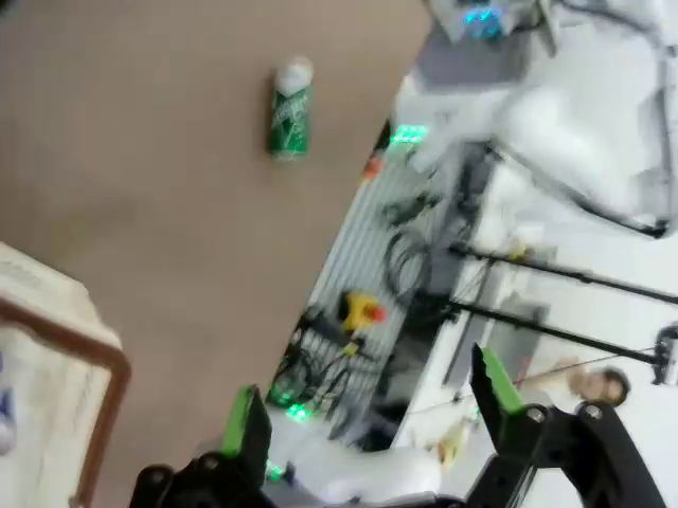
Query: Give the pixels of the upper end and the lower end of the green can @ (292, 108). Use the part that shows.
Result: (296, 56) and (289, 159)
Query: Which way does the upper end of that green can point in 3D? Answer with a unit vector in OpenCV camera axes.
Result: [0.06, -0.99, -0.16]
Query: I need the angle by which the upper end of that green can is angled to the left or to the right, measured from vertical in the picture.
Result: 4 deg right
